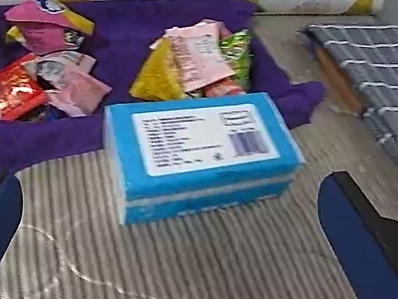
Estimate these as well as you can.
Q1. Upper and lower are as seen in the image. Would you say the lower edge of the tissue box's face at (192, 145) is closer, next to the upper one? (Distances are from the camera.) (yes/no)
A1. yes

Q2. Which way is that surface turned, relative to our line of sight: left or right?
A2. right

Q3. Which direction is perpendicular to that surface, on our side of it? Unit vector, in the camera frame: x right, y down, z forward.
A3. [0.20, -0.60, -0.77]

